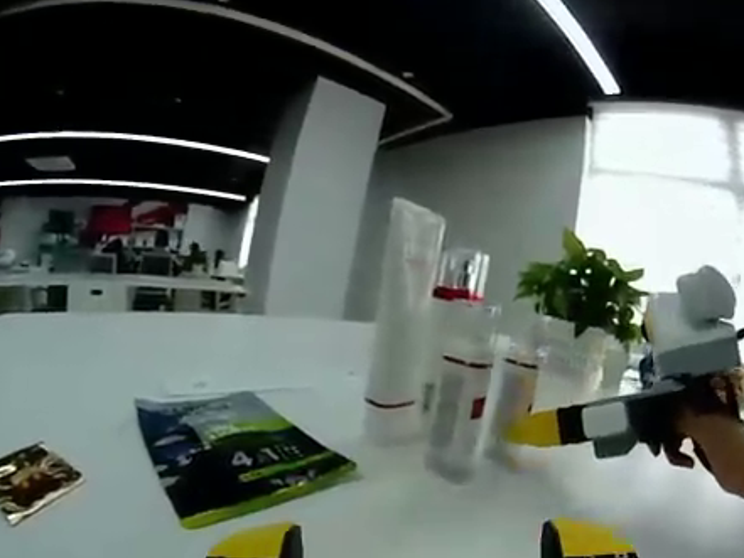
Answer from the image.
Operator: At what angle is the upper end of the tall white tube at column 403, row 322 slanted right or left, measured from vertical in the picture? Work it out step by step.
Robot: Ends: upper column 417, row 201; lower column 390, row 443
Result: Right by 6°
